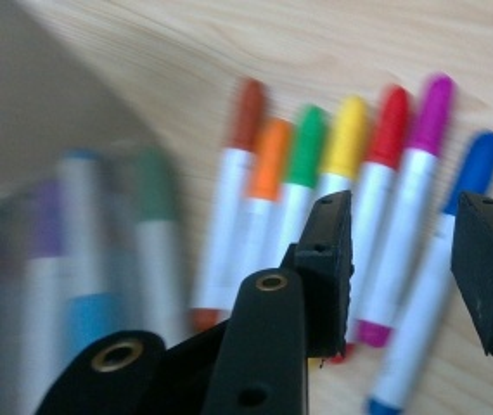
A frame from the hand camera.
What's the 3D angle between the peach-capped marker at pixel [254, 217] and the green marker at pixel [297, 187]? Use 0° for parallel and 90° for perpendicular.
2°

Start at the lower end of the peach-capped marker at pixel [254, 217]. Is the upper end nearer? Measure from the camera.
no

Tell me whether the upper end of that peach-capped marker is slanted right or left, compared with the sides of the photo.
right

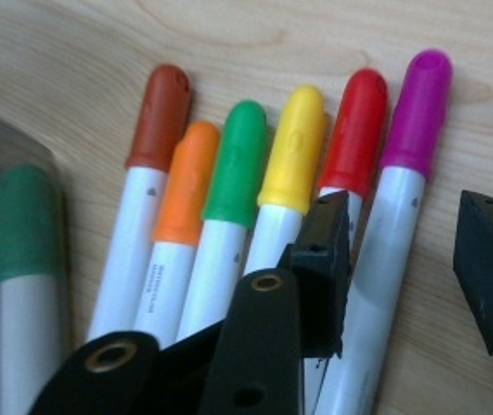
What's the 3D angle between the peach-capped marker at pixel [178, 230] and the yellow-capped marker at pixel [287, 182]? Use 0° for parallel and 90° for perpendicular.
8°

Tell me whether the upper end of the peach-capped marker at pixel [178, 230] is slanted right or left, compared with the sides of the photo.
right

